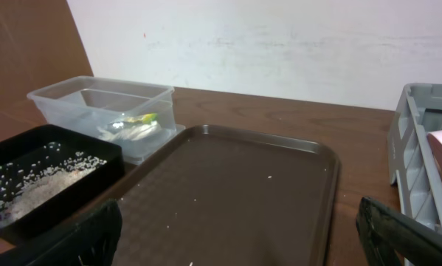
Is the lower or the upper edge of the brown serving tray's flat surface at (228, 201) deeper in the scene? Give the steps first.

Normal (right, down, forward): x=-0.11, y=-0.86, z=-0.50
Result: the upper edge

